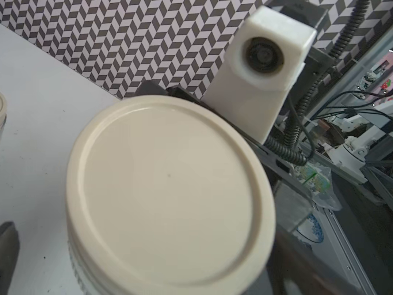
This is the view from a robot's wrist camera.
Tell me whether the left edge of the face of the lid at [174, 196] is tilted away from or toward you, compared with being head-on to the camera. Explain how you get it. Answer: Normal (right, down, forward): x=0.35, y=-0.49, z=-0.80
Result: toward me
